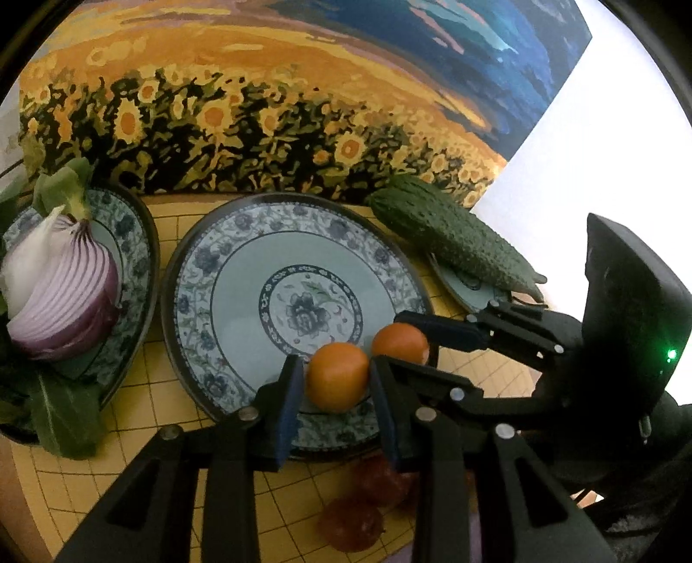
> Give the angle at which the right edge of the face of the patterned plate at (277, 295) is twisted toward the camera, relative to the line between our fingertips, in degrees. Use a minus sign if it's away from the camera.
-24
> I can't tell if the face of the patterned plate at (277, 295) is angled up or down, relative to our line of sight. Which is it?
Up.
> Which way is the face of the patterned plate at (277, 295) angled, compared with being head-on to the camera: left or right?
Right.
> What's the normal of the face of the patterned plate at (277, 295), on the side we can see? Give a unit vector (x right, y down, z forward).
x=0.46, y=-0.50, z=-0.73
